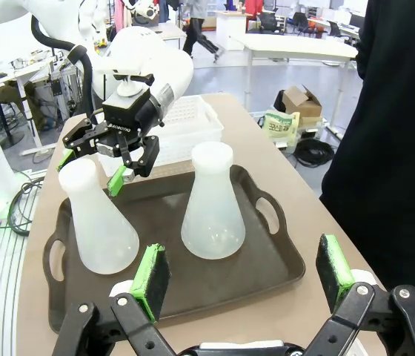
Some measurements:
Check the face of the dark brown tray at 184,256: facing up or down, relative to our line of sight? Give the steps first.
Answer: Normal (right, down, forward): [-0.03, -0.76, -0.65]
Result: up
